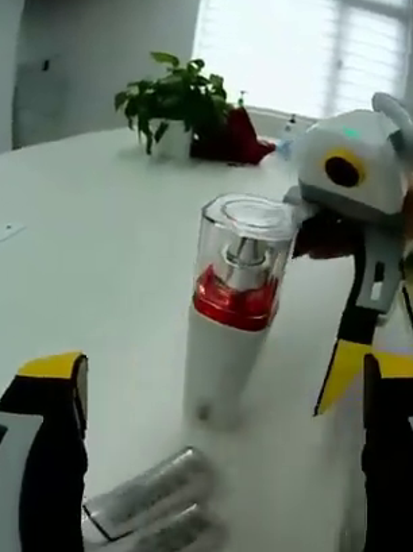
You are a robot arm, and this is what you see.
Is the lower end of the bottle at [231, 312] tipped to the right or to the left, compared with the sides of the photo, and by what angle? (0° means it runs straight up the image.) 13° to the left
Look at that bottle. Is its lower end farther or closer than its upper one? farther
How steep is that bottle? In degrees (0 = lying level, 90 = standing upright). 88°
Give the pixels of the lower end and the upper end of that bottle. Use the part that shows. [204, 425] and [255, 196]
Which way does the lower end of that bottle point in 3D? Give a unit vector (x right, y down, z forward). (-0.12, 0.83, 0.54)
